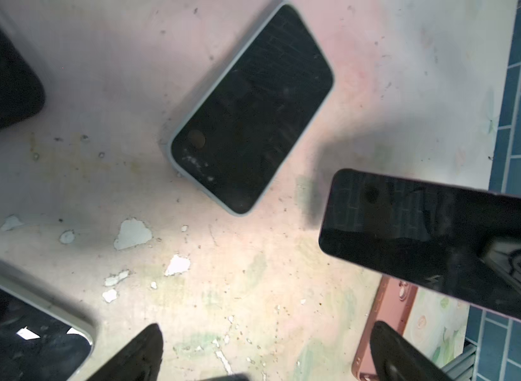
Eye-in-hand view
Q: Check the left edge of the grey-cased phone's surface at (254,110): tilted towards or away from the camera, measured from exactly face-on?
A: towards the camera
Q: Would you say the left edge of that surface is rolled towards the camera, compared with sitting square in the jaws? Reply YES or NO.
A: YES
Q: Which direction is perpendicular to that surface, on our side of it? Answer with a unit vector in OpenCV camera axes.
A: (0.47, 0.06, -0.88)
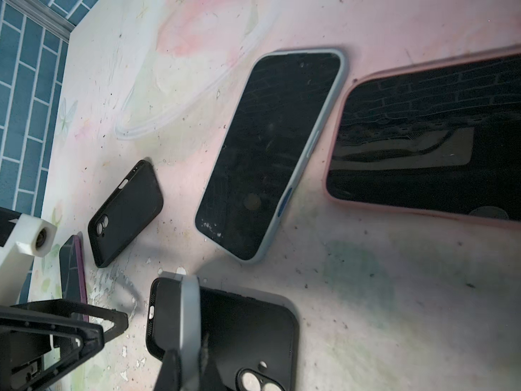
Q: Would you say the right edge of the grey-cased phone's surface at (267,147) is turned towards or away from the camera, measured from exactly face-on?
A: towards the camera
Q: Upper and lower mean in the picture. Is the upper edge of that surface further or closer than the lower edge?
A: further
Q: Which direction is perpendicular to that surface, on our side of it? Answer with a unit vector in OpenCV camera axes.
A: (-0.44, -0.20, -0.87)
